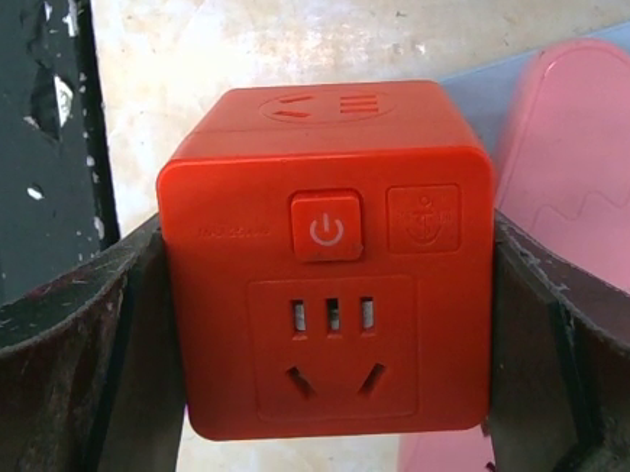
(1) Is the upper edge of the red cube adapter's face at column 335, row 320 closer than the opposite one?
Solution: yes
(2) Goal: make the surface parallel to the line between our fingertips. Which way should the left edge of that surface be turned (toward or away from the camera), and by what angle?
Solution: turn it 1° away from the camera
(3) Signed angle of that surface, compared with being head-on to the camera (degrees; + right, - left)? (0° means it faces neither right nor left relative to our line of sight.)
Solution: -1
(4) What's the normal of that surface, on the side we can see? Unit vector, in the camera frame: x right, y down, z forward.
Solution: x=-0.04, y=0.39, z=-0.92
